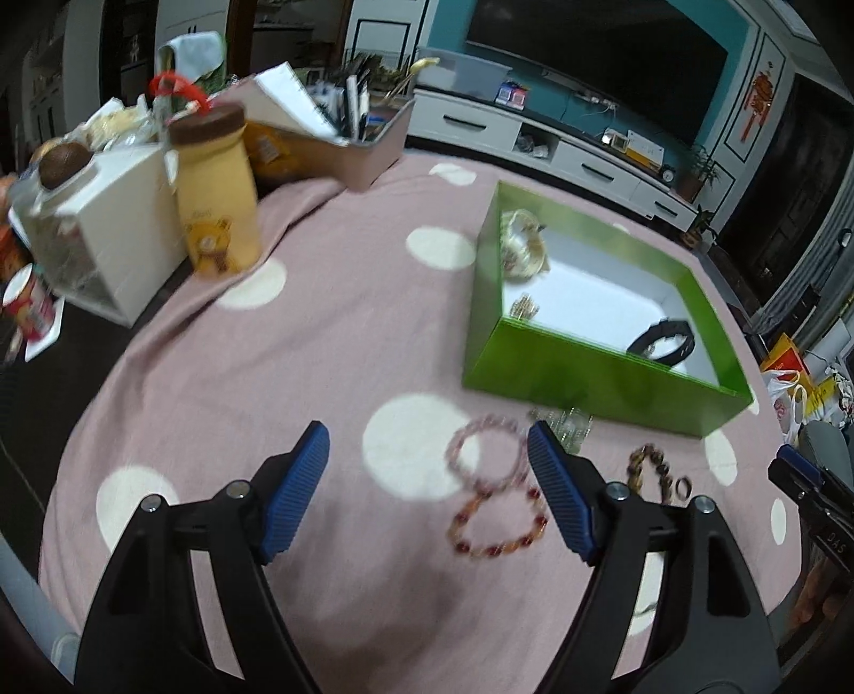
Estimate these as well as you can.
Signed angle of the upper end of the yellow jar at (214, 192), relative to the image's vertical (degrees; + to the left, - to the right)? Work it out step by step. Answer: Ends: upper (208, 108); lower (229, 275)
Result: 7
